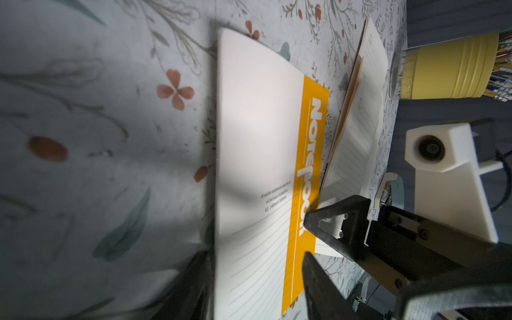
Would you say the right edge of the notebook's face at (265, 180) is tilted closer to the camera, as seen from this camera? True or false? False.
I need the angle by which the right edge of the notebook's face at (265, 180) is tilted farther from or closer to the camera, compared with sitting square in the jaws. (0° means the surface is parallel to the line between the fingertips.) Farther from the camera by 49°.
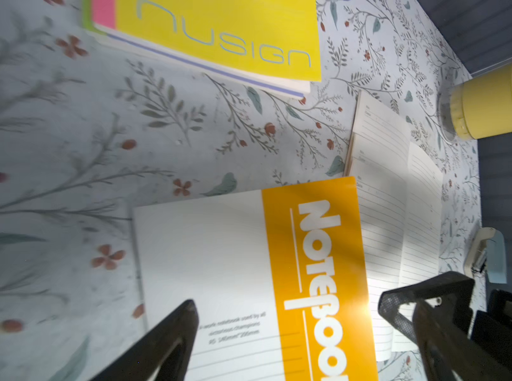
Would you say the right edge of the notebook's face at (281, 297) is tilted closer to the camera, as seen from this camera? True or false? True.
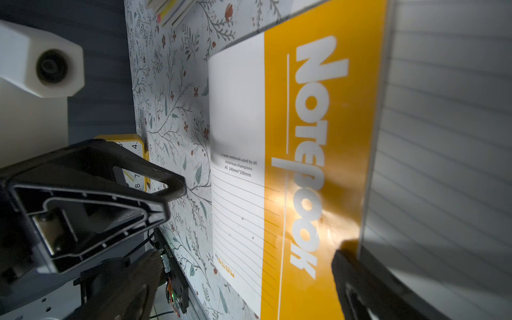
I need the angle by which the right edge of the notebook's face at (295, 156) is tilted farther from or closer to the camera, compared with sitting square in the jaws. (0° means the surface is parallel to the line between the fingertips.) Closer to the camera by 49°.
